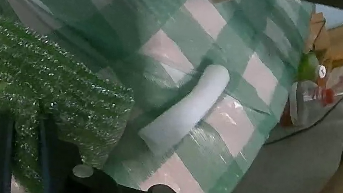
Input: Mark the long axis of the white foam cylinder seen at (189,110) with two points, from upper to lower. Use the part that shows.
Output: (226,68) and (149,149)
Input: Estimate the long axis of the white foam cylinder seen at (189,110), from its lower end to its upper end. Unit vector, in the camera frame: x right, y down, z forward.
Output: (0.65, -0.59, 0.48)
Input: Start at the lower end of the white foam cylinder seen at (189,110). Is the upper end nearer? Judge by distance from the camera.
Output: No.
